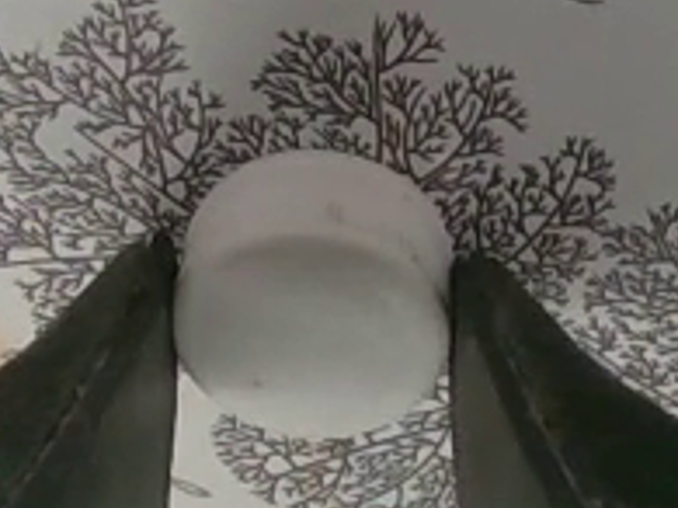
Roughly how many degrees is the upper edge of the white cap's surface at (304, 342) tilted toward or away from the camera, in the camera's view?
Toward by 41 degrees.
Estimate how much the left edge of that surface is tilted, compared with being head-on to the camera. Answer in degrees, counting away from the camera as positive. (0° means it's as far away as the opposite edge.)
3
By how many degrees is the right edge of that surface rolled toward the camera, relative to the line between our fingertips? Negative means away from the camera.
1
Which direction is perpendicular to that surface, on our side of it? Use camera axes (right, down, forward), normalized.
x=-0.02, y=0.61, z=-0.79
